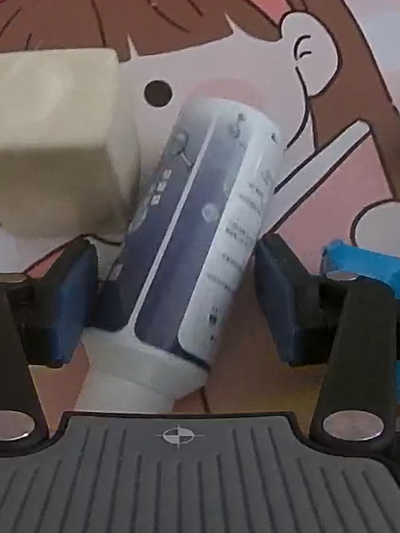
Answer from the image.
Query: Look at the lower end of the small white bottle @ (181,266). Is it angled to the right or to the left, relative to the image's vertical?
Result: to the left
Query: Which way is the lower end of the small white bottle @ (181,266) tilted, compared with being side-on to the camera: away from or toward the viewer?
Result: toward the viewer
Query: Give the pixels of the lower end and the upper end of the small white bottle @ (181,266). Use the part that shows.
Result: (113,425) and (246,106)
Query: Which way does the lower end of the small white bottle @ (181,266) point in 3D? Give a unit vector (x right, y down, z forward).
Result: [-0.36, 0.90, -0.26]
